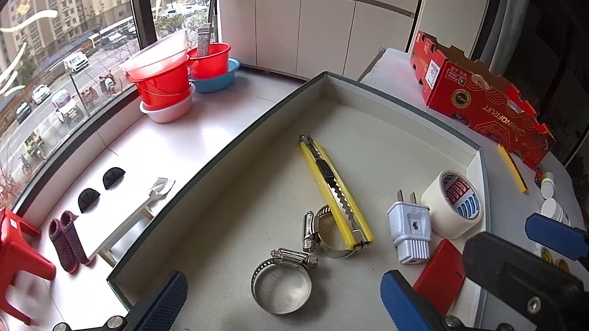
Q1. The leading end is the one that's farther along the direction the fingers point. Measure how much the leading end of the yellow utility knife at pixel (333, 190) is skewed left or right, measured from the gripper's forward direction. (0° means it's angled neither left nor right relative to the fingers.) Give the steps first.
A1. Ends: upper (300, 134); lower (364, 247)
Axis, lower to upper (right, down, forward): [-0.26, -0.58, 0.77]
Fingers: [-0.06, -0.09, 0.99]
Result: left by 15 deg

